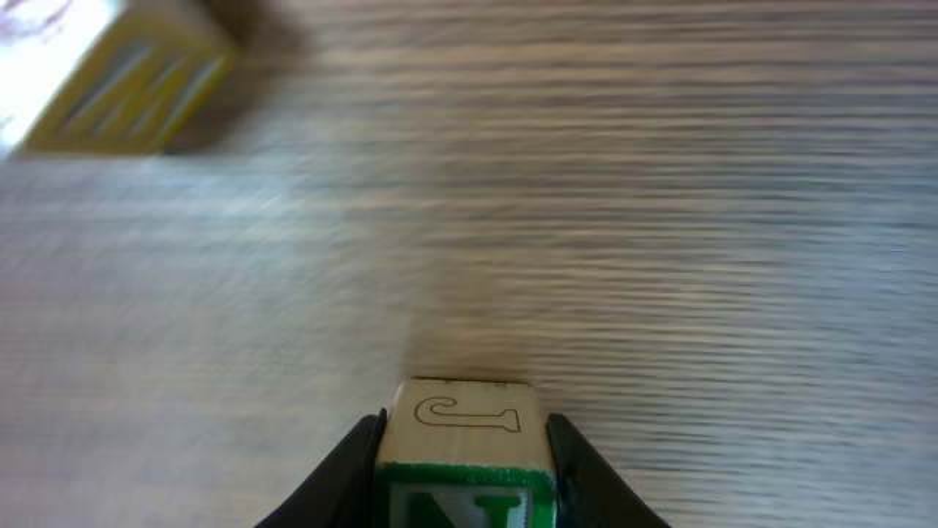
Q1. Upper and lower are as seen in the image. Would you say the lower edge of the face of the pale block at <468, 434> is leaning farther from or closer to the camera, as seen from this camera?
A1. closer

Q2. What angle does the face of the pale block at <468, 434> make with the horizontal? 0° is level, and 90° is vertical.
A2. 90°

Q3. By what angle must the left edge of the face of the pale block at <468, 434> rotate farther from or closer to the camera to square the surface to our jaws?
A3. turn it farther from the camera by 2°

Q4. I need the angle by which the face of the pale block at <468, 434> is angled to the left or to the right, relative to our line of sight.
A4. right by 4°

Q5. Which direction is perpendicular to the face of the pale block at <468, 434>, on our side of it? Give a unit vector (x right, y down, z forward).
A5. (0.04, -0.98, -0.19)

